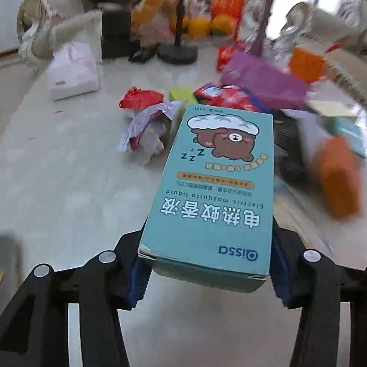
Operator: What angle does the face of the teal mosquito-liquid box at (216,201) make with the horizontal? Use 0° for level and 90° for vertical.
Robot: 12 degrees
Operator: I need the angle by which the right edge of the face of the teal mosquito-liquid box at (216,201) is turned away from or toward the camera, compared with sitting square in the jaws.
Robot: toward the camera by 1 degree
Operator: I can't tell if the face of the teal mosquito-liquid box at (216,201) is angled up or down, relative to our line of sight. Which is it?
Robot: up
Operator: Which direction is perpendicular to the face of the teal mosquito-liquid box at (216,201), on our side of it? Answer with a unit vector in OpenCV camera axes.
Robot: x=-0.09, y=-0.53, z=-0.84
